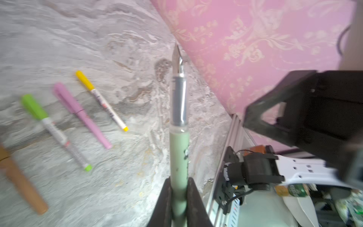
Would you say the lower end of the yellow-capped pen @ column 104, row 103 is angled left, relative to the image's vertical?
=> No.
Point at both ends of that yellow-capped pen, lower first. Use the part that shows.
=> column 127, row 131 and column 77, row 70
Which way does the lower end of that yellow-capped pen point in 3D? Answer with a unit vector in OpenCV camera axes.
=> (0.61, 0.78, 0.17)
